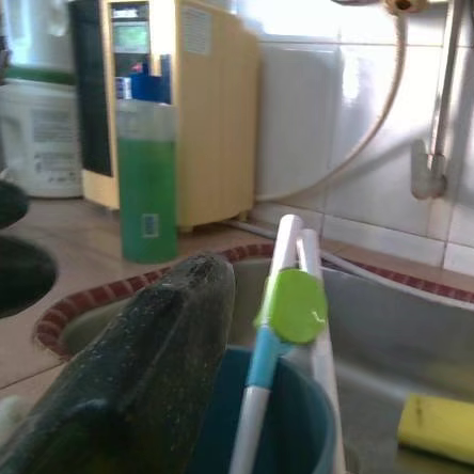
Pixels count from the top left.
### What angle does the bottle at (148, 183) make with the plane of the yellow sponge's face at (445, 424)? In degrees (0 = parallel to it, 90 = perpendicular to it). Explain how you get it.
Ends: lower (150, 262); upper (145, 100)
Axis, upper to lower (right, down, forward): x=-0.02, y=0.97, z=0.26
Other normal: x=-0.15, y=-0.91, z=-0.39
Result: 77 deg.

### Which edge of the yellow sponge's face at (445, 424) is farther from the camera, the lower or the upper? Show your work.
Normal (right, down, forward): x=-0.15, y=-0.91, z=-0.39
Result: The upper edge.

